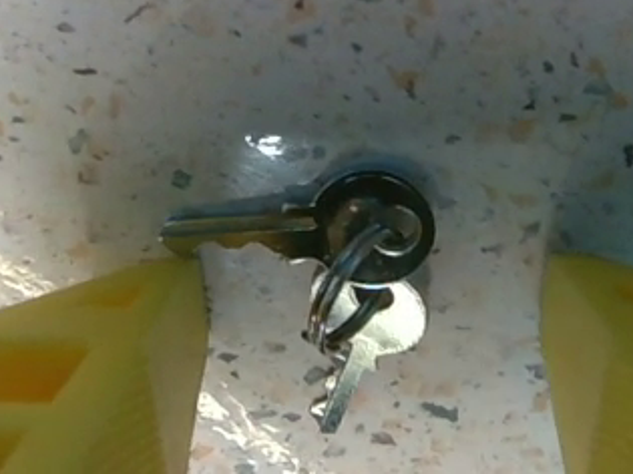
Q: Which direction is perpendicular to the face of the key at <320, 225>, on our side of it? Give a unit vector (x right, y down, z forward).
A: x=-0.07, y=0.54, z=-0.84
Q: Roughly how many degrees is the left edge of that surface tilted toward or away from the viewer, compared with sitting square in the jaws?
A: 1° away.
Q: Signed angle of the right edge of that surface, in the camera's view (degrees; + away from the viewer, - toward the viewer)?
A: -5
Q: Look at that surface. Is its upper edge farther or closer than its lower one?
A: Closer.
